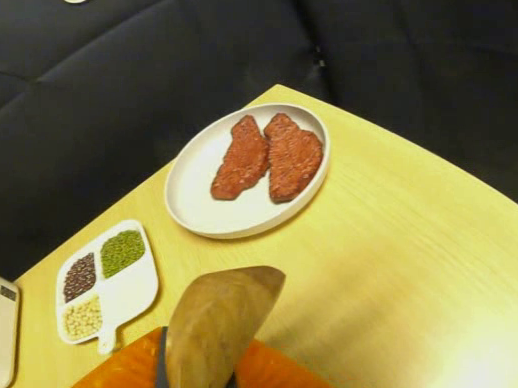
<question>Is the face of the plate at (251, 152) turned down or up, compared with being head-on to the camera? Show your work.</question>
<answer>Normal (right, down, forward): [-0.52, -0.54, -0.66]
Result: Up</answer>
